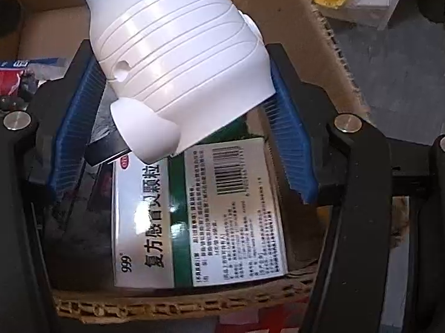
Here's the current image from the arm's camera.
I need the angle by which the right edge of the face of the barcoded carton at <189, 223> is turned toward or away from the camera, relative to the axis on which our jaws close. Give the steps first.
Normal (right, down, forward): (0.01, -0.25, -0.97)
Line between the fingertips: (0.99, -0.03, 0.11)
Result: toward by 5 degrees
